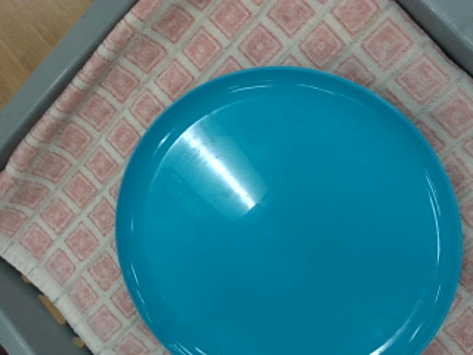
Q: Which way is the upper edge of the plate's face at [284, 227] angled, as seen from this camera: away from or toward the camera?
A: toward the camera
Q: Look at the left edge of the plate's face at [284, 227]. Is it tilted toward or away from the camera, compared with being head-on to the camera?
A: away from the camera
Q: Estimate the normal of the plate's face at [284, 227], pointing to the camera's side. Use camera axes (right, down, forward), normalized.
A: [-0.26, 0.12, -0.96]
